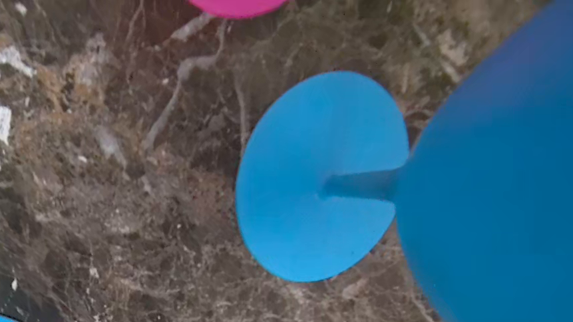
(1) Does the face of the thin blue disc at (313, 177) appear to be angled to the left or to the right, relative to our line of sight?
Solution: right
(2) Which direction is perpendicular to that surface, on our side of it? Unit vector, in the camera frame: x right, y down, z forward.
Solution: (0.43, -0.02, -0.90)
